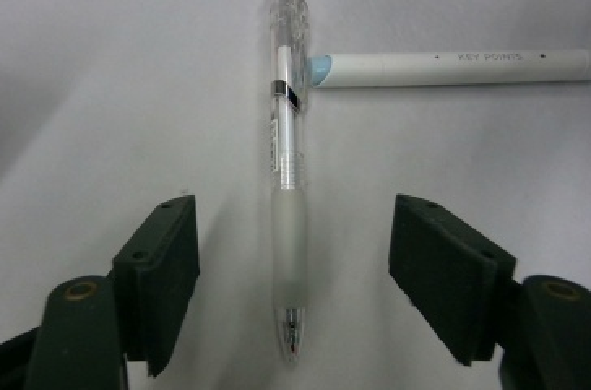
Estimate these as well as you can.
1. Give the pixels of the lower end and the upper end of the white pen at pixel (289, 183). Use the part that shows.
(290, 361) and (287, 0)
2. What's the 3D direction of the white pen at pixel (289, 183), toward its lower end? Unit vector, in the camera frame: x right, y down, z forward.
[0.01, 0.96, -0.27]
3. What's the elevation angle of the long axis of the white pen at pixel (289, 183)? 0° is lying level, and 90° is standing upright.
1°
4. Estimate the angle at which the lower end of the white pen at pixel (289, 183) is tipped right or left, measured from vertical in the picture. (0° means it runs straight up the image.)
0°
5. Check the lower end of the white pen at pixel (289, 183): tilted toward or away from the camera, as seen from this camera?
toward
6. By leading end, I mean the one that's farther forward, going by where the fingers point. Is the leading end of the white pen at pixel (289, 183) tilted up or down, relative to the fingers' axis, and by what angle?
57° up
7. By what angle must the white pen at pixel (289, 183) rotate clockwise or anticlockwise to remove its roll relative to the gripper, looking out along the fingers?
turn it 1° anticlockwise
